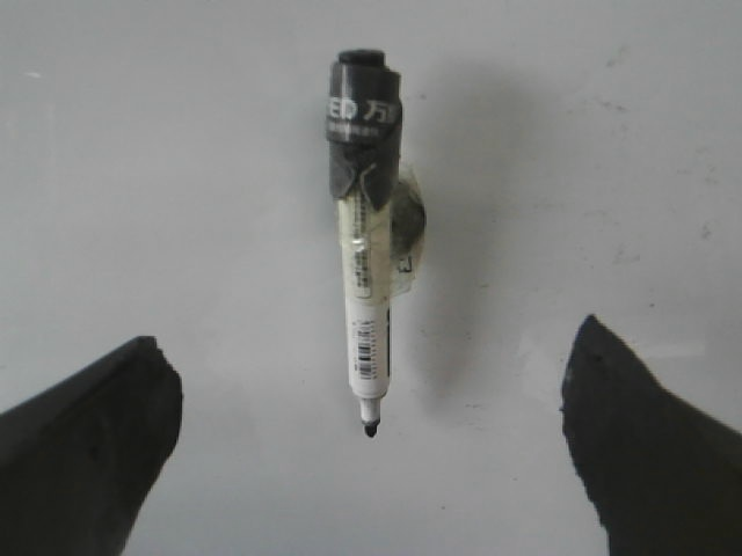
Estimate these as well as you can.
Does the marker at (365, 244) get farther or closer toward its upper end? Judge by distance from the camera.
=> Closer
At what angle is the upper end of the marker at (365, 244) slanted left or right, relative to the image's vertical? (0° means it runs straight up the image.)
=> 2° left
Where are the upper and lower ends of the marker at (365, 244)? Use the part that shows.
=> (359, 50) and (371, 436)
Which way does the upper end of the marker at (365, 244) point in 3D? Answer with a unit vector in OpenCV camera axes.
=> [-0.02, -0.84, -0.55]
